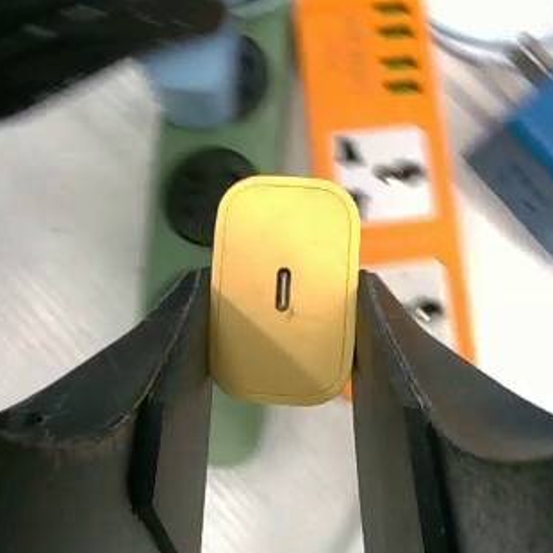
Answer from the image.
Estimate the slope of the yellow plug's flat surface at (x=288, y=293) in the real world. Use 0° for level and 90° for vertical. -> 9 degrees
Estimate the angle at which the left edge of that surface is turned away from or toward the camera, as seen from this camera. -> 8 degrees away
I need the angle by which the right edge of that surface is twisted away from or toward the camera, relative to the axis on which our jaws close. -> 8 degrees toward
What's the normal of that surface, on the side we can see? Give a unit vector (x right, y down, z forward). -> x=-0.16, y=-0.02, z=-0.99
